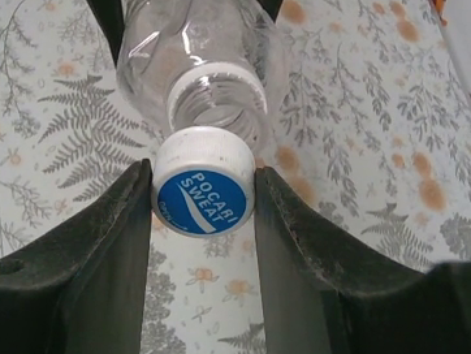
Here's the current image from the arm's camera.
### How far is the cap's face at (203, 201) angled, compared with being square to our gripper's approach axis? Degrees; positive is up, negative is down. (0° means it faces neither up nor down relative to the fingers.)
20

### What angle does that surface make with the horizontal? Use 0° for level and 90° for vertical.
61 degrees

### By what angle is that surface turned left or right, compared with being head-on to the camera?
right by 1 degree

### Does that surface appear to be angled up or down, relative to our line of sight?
down

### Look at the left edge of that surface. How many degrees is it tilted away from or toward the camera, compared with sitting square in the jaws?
toward by 1 degree

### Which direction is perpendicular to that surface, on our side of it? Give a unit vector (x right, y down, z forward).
(0.06, 0.60, -0.80)

